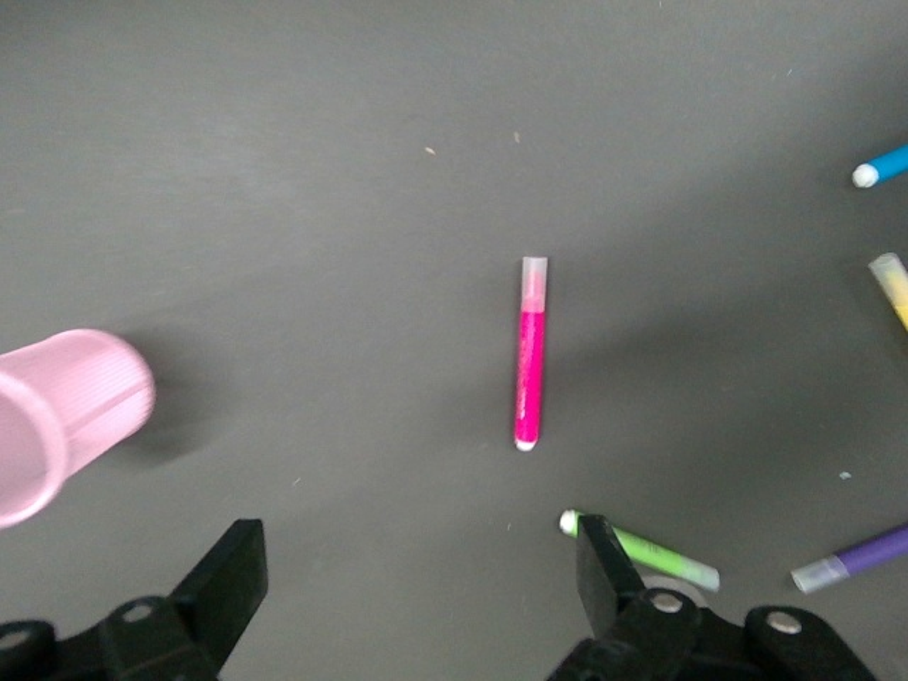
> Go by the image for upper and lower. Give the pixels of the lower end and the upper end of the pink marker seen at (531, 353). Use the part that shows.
(526, 450) and (535, 257)
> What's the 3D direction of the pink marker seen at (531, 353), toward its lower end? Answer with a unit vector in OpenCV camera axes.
[-0.01, 0.98, 0.21]
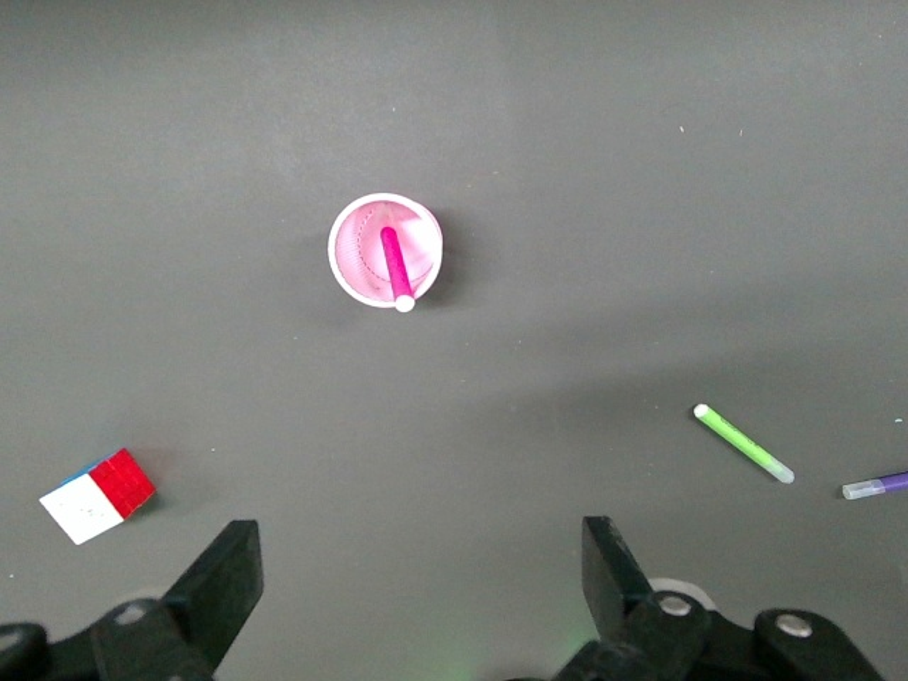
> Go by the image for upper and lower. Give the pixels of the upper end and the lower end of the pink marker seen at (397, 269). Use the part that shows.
(386, 227) and (407, 311)
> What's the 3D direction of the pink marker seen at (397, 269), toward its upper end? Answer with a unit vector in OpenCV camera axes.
[-0.23, -0.74, 0.64]
